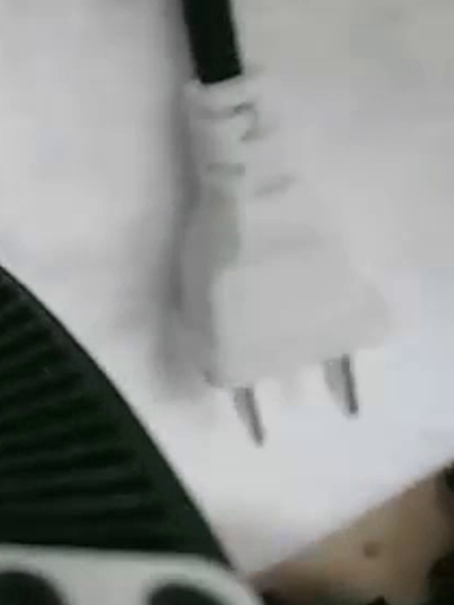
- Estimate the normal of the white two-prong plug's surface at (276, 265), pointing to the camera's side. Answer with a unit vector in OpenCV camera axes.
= (0.43, 0.47, -0.77)
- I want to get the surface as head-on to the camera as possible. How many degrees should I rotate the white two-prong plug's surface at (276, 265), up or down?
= Turn it up by 30°
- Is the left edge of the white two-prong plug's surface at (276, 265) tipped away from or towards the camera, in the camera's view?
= Towards the camera
